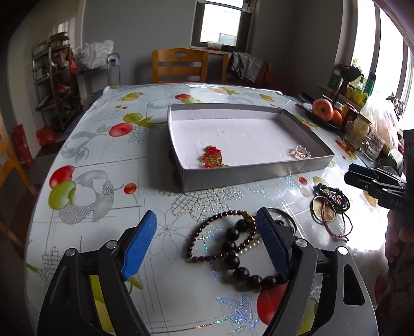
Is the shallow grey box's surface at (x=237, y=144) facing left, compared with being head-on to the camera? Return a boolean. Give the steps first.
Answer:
Normal (right, down, forward): [0.11, -0.72, -0.68]
Result: false
